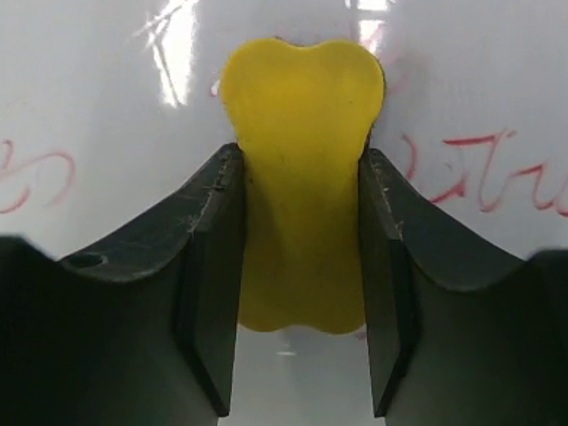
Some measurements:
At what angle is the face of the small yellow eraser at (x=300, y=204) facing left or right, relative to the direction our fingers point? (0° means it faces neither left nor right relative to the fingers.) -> 5 degrees left.
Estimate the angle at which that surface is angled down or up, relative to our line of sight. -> 21 degrees down.
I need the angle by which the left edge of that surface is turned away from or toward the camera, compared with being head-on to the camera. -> 5 degrees away from the camera.
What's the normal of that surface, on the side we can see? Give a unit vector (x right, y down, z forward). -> x=-0.11, y=0.38, z=-0.92
